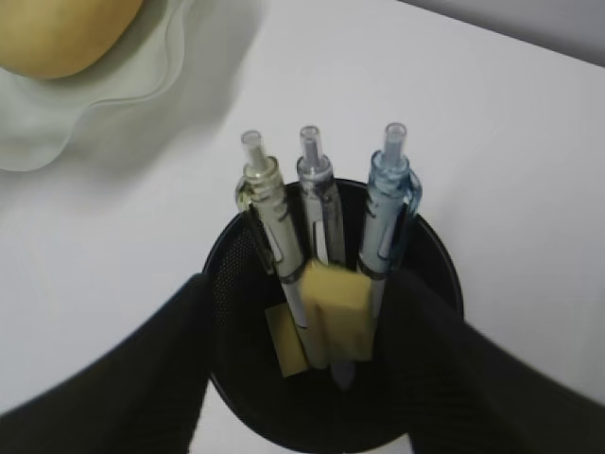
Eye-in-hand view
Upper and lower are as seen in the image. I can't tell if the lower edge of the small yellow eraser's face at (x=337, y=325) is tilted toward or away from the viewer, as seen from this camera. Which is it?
Away from the viewer
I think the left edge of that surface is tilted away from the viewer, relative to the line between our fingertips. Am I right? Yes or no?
Yes
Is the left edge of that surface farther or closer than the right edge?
Farther
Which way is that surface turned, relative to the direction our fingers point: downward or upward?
Downward
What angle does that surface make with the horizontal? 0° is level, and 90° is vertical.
64°
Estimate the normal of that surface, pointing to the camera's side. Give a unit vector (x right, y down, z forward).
(-0.21, 0.79, -0.58)
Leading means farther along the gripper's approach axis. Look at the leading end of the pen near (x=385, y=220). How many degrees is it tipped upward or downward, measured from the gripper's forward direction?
Downward by 65°
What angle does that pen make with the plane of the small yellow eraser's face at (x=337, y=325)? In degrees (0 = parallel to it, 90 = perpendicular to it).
1°
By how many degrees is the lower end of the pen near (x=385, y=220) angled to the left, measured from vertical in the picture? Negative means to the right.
8
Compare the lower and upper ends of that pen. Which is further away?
The lower end
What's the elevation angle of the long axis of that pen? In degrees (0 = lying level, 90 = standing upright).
62°
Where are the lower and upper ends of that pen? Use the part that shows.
(x=373, y=317) and (x=398, y=123)
